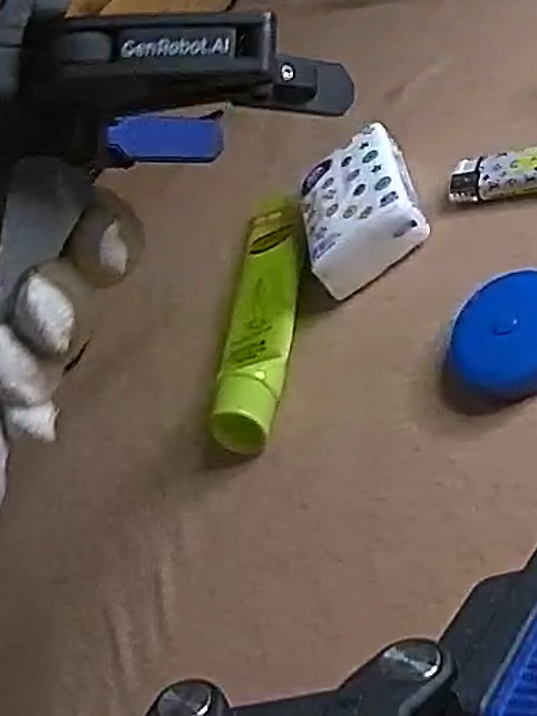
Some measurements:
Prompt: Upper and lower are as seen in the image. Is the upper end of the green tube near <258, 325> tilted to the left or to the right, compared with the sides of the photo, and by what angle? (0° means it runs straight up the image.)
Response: right by 9 degrees

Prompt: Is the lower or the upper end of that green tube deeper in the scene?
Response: upper

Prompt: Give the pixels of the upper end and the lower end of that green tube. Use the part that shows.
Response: <283, 197> and <241, 454>

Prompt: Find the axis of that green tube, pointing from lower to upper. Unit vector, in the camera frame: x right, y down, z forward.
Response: x=0.11, y=-0.71, z=0.69

